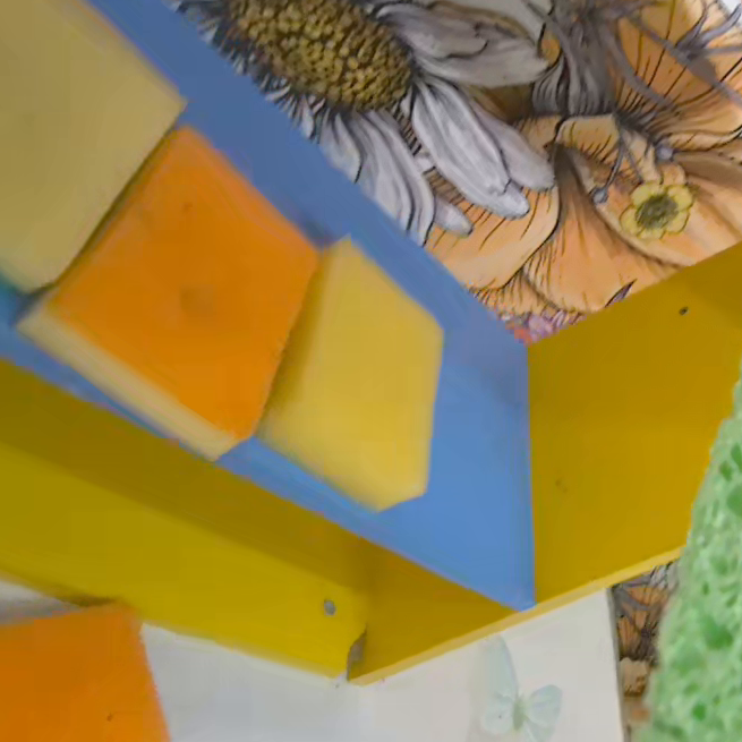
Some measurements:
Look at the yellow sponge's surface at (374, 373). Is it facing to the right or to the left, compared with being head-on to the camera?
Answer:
To the right
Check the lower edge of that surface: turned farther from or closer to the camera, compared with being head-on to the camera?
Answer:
Closer to the camera
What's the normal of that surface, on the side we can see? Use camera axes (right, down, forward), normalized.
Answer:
x=0.71, y=-0.40, z=-0.58
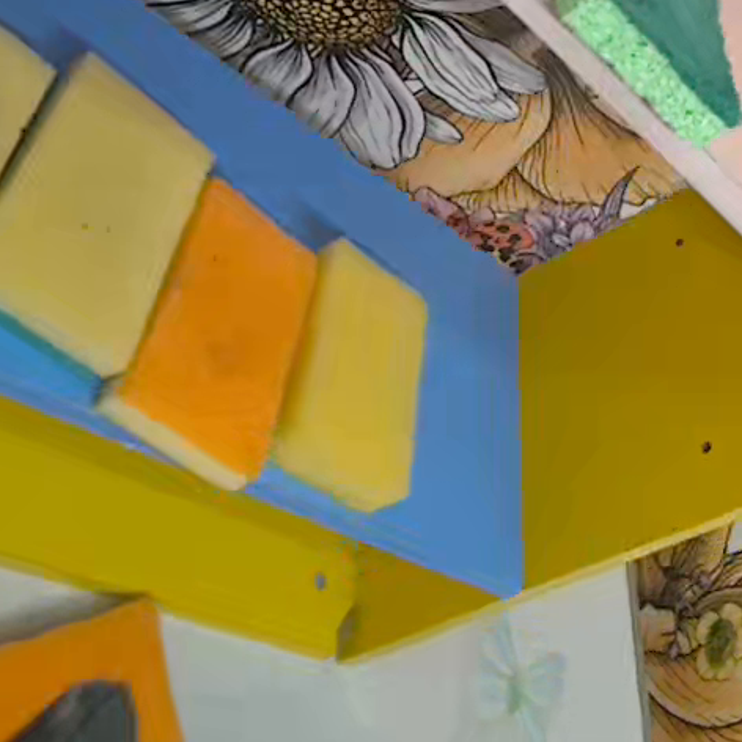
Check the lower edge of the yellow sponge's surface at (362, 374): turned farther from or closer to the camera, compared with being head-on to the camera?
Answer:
Closer to the camera
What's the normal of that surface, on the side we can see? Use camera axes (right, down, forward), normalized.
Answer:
x=0.70, y=-0.33, z=-0.64
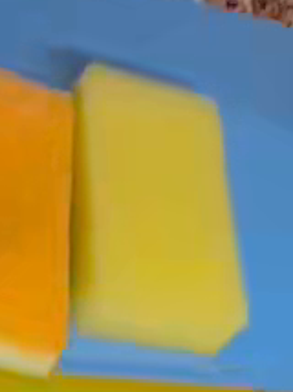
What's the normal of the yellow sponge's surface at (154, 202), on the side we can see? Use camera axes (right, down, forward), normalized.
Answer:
x=0.46, y=-0.53, z=-0.71
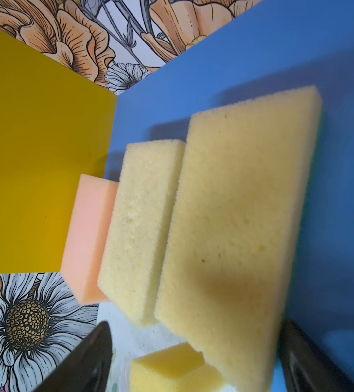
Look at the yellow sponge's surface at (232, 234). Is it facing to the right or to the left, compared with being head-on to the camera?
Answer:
To the left
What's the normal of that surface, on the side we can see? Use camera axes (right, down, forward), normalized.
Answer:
x=-0.77, y=-0.17, z=-0.62
